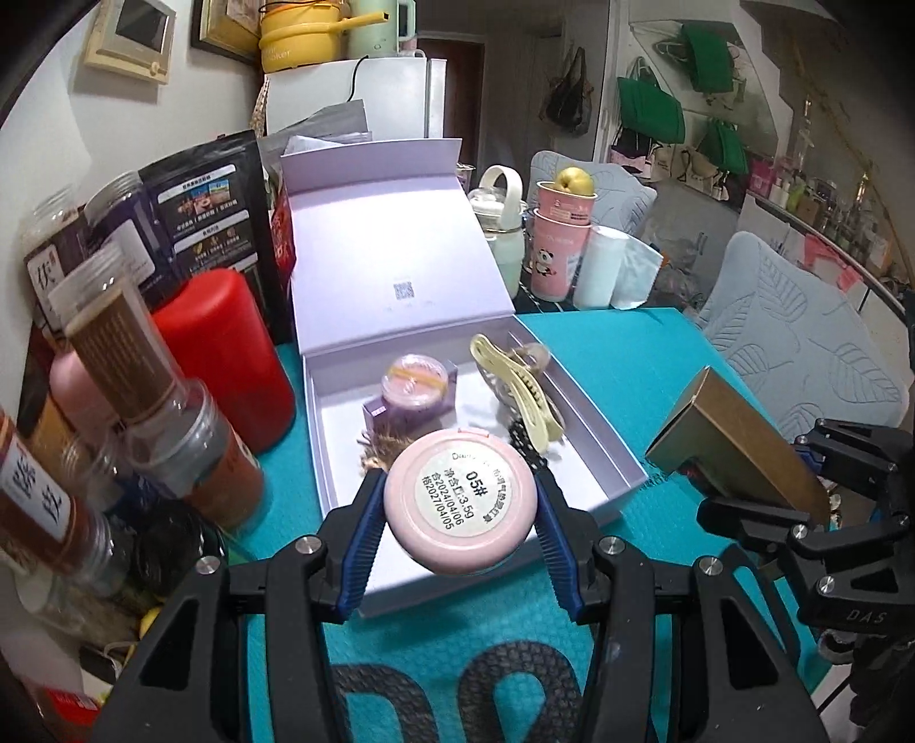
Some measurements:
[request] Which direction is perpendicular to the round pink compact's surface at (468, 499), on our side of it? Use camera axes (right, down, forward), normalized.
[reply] x=0.04, y=-0.65, z=-0.76
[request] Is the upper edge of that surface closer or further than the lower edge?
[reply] further
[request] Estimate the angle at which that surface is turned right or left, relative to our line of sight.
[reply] right by 4°
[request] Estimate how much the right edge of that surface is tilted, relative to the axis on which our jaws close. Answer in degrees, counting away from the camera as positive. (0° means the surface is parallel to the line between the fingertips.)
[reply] 1
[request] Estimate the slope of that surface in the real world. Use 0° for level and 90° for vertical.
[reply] 7°
